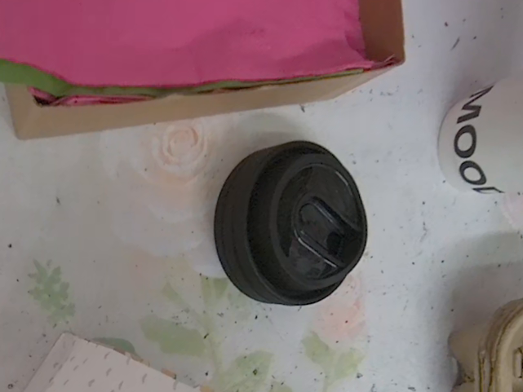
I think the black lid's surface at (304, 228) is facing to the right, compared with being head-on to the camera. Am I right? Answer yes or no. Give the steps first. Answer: Normal (right, down, forward): (0.55, -0.13, -0.82)
Result: yes
